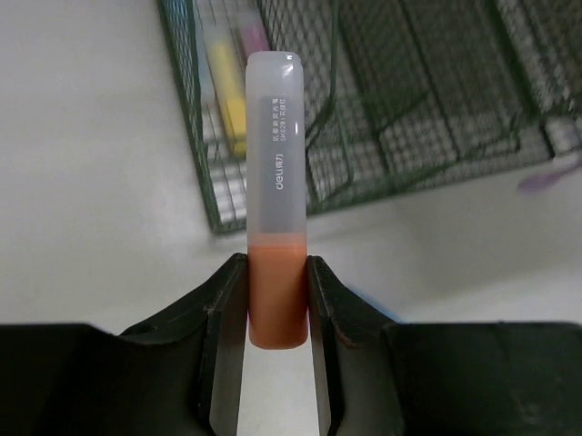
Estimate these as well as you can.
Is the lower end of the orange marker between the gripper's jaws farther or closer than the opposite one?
closer
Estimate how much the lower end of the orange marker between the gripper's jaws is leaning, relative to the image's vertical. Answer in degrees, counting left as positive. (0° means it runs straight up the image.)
-2
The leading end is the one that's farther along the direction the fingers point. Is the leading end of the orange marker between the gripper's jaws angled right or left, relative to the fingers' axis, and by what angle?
2° left
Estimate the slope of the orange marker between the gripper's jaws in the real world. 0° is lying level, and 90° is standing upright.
5°
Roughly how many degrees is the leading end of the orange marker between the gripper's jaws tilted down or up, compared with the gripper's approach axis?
32° up
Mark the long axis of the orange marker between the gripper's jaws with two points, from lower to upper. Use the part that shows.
(282,348) and (272,52)
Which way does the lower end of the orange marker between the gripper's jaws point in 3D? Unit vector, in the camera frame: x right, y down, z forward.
(0.04, 0.99, -0.13)
